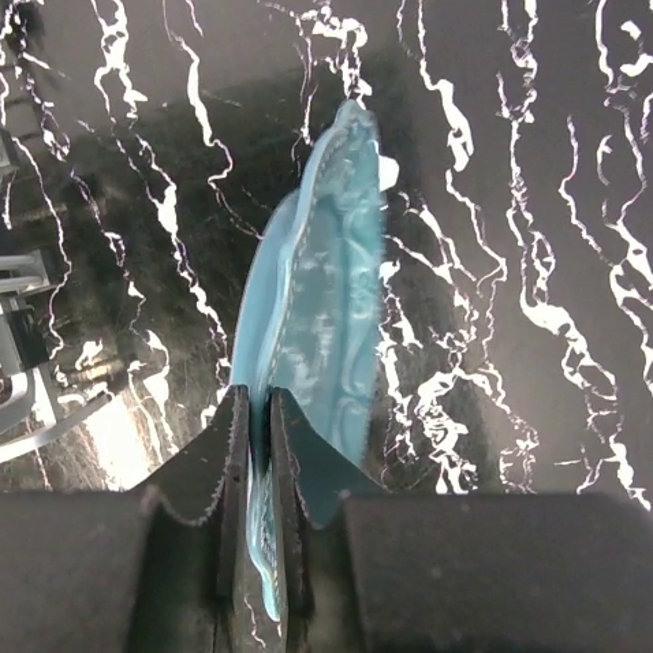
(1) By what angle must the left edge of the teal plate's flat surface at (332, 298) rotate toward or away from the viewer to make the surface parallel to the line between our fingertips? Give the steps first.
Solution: Normal (right, down, forward): [0.58, 0.33, -0.74]
Line between the fingertips: [0.99, -0.01, 0.11]
Result: Turn it 30° away from the viewer
